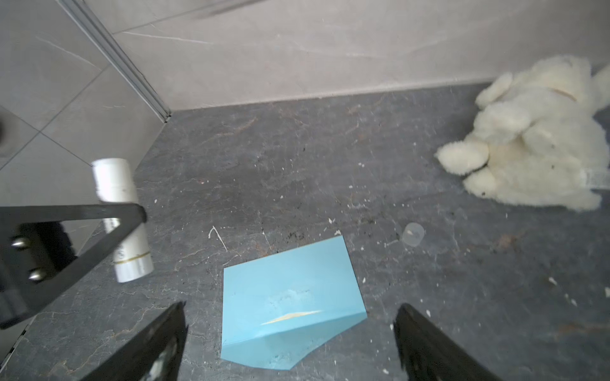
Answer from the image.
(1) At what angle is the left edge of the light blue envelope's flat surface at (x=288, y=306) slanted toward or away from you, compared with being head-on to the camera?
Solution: Away by 15°
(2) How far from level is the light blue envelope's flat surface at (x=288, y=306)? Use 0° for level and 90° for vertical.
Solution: 1°
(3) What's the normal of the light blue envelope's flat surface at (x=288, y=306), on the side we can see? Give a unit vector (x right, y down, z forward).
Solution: [-0.20, -0.54, -0.82]
